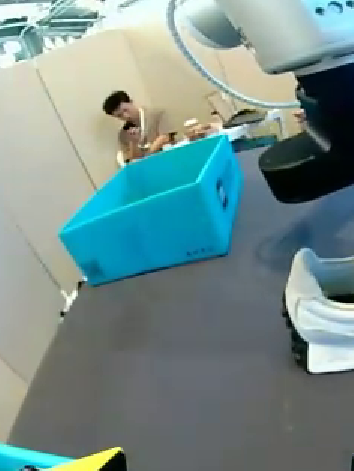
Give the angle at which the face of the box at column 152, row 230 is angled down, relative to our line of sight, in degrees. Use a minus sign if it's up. 33
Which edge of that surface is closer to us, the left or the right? Right.
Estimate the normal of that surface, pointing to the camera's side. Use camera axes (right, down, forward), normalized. (-0.20, 0.54, -0.82)
